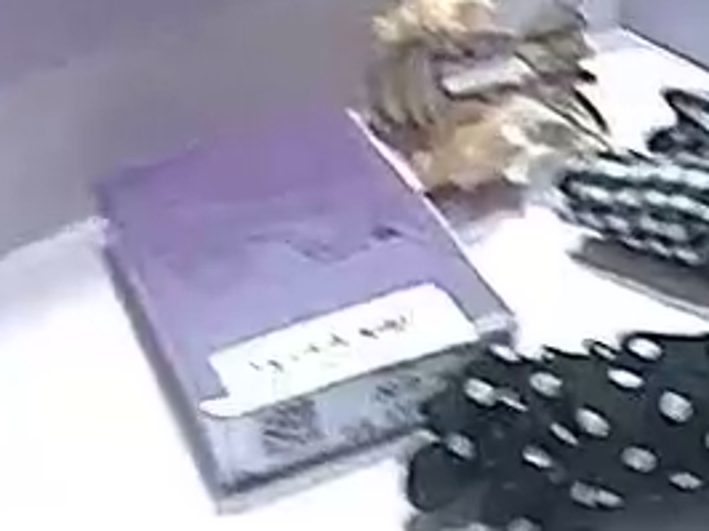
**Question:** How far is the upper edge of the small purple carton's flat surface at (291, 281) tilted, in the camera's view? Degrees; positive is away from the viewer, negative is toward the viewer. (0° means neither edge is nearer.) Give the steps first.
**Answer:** Normal (right, down, forward): x=-0.11, y=-0.84, z=-0.53
Result: 58

